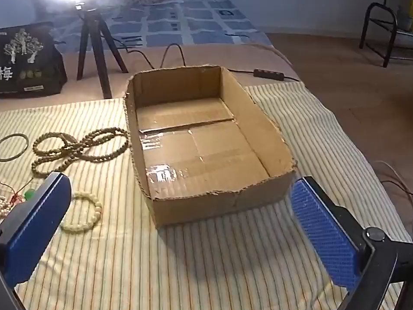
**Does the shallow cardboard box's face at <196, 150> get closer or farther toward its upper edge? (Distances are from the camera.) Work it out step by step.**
Normal (right, down, forward): [0.05, -0.71, -0.71]
Result: Farther

